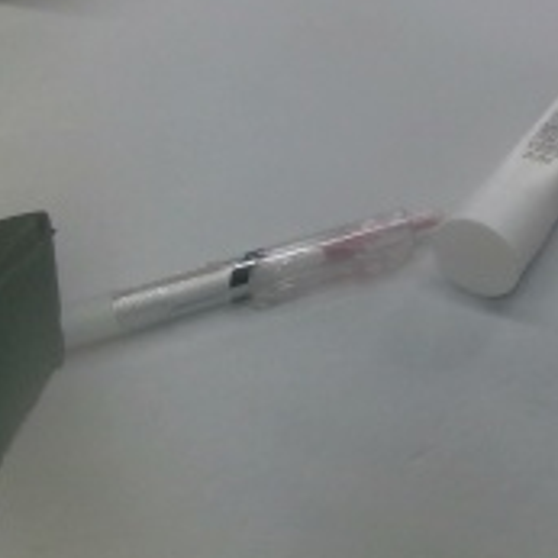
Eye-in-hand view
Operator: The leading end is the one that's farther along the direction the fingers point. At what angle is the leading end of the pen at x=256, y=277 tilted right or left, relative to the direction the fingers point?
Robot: 72 deg right
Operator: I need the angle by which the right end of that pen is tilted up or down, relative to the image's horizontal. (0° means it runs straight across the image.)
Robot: 14 deg up
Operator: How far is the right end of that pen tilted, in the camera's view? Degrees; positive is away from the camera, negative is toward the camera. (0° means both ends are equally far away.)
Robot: 10
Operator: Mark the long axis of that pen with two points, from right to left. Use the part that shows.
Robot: x=441, y=229 and x=62, y=326
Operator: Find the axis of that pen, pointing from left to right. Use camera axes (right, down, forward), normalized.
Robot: [0.95, -0.24, 0.19]
